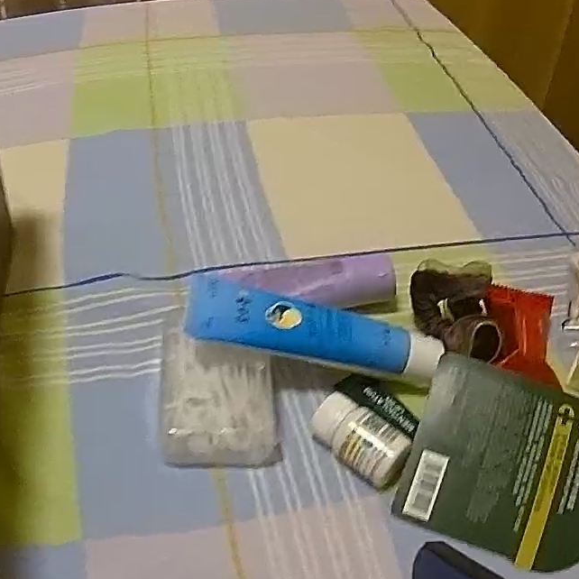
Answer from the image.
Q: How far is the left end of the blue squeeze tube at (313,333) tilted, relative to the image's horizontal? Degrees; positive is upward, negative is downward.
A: 14
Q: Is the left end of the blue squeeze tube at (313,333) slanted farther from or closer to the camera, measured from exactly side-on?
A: closer
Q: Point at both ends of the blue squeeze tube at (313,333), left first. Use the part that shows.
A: (185,303) and (440,365)
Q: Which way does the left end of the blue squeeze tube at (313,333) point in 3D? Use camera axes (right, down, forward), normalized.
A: [-0.97, -0.23, -0.10]
